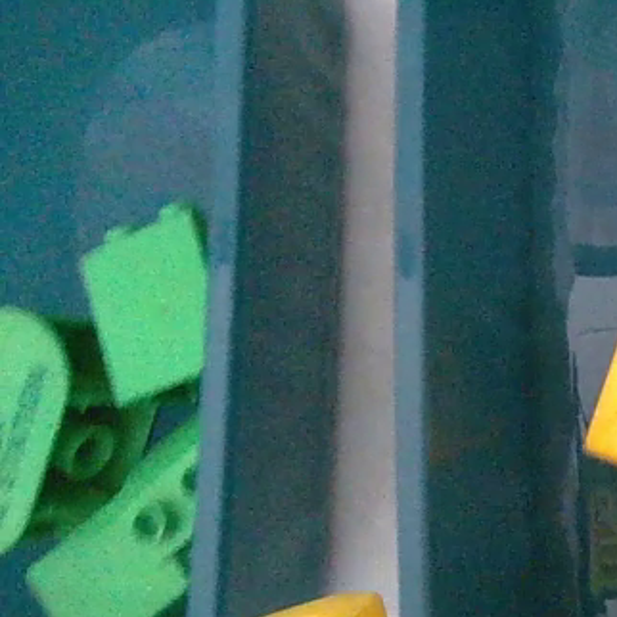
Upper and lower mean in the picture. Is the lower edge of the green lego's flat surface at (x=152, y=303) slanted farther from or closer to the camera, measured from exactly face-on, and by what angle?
8° closer
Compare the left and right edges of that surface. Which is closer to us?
right
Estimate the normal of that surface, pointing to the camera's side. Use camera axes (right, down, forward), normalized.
x=-0.53, y=-0.10, z=-0.84
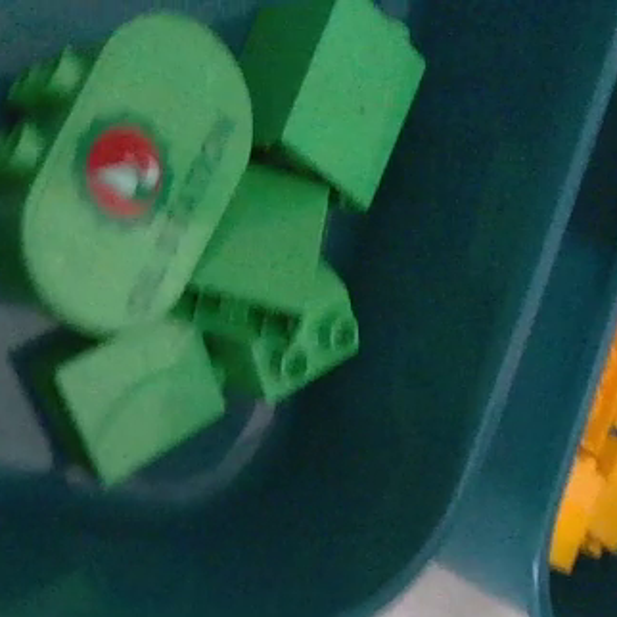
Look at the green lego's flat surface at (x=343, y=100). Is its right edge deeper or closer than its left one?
deeper
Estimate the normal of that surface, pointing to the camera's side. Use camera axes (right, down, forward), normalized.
x=0.65, y=0.09, z=-0.75
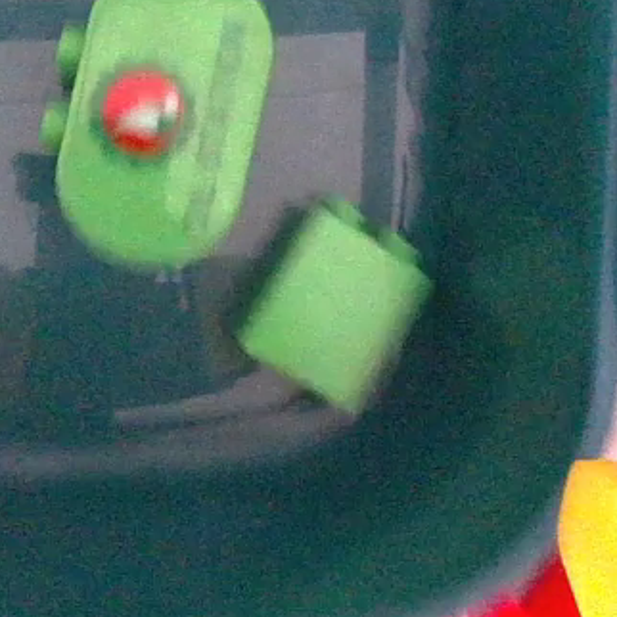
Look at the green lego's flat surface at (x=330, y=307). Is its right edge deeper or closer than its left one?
deeper
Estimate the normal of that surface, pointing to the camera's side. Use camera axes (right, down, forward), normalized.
x=0.25, y=0.14, z=-0.96
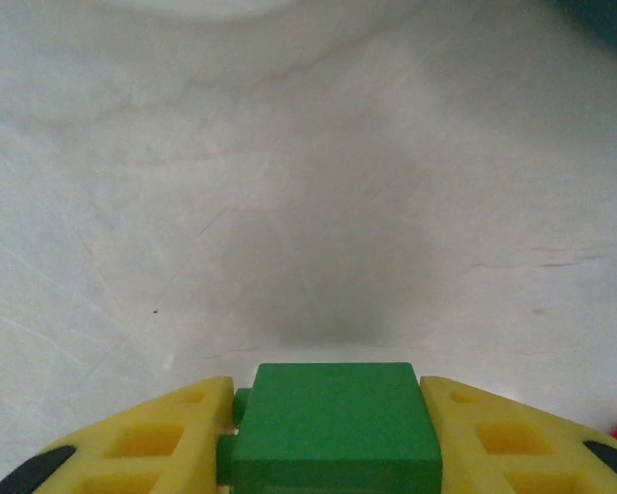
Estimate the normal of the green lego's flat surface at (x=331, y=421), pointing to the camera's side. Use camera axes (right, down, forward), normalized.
x=-0.03, y=-0.94, z=-0.34
